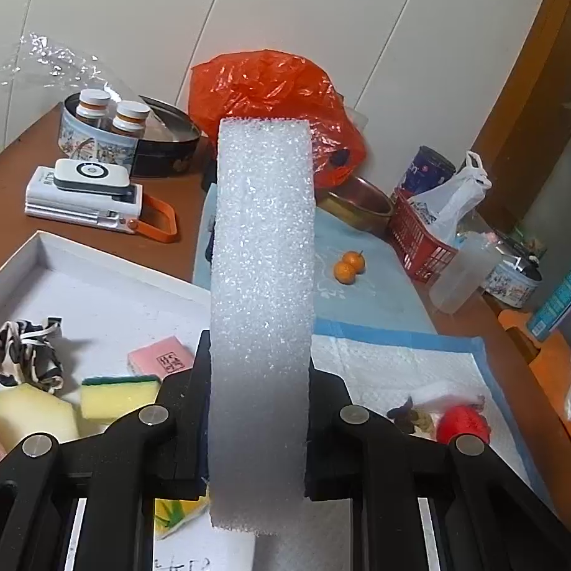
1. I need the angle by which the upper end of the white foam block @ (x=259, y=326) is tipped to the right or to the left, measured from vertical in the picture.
to the right by 2°
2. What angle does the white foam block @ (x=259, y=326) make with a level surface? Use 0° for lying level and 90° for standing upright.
43°
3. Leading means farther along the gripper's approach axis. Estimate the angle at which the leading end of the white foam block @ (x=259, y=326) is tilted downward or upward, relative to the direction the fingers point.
upward by 66°
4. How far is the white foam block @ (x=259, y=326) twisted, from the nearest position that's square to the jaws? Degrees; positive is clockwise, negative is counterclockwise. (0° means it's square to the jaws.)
2
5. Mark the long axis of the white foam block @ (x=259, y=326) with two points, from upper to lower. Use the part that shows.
(x=266, y=118) and (x=249, y=532)
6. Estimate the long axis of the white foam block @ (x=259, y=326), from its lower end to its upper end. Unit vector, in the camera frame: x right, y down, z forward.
[0.03, -1.00, 0.08]
